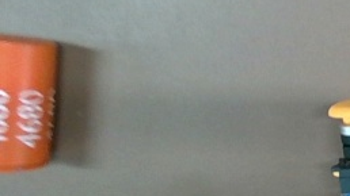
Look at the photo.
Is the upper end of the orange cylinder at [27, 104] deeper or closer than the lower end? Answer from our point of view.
closer
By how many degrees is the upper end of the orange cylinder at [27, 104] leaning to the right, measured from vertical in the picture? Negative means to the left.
4
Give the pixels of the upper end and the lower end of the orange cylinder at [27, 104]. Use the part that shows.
[31, 37] and [22, 170]
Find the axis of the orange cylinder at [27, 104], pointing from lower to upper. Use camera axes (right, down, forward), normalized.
[0.10, -0.99, -0.13]
